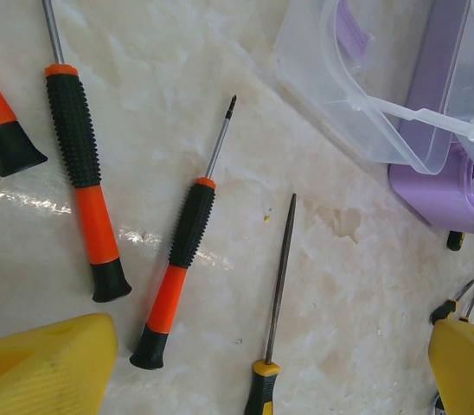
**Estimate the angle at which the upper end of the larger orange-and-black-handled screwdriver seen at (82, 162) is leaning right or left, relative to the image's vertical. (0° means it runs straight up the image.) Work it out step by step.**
Ends: upper (45, 0); lower (113, 299)
Result: Left by 13°.

